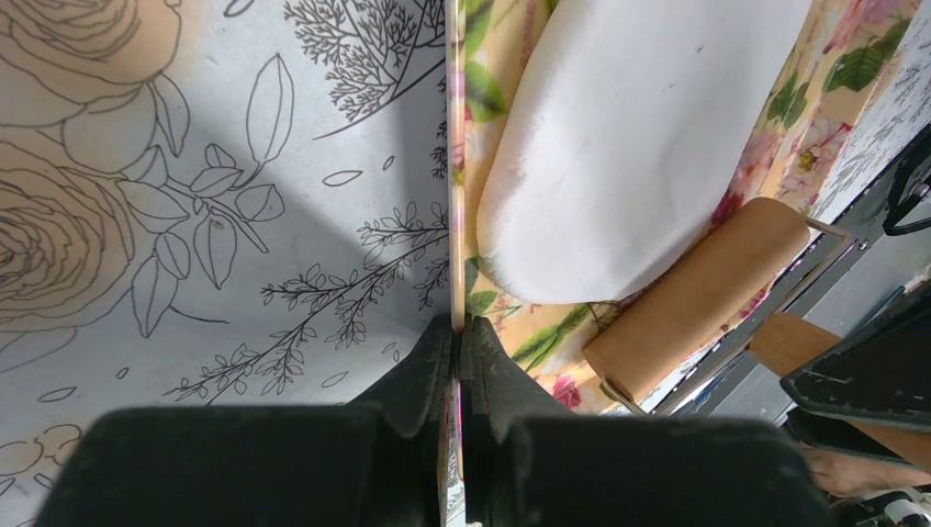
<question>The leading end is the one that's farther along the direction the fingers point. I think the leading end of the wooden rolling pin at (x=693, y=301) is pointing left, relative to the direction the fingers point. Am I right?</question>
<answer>No</answer>
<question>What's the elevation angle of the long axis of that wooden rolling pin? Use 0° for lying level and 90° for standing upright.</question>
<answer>3 deg</answer>
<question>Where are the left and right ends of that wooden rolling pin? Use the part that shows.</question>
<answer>(x=604, y=381) and (x=793, y=210)</answer>
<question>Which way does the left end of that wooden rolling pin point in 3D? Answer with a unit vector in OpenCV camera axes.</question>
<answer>x=-0.74, y=0.67, z=0.00</answer>
